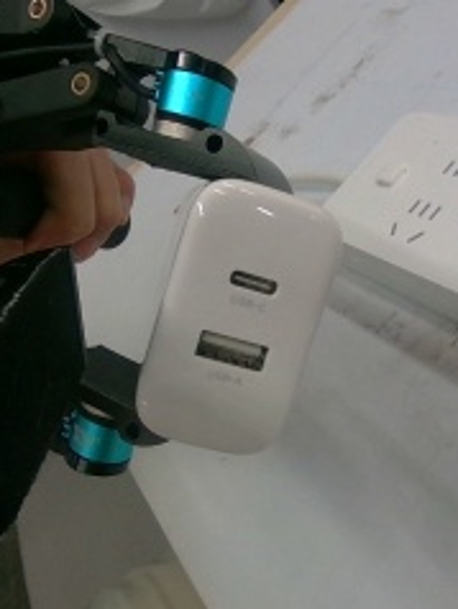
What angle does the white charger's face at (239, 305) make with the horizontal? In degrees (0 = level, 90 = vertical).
61°

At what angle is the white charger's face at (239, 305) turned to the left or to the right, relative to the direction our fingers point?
2° right

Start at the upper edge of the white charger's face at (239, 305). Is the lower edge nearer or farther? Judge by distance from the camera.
farther

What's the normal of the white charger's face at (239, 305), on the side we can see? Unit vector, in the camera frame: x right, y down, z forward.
[0.01, 0.16, -0.99]

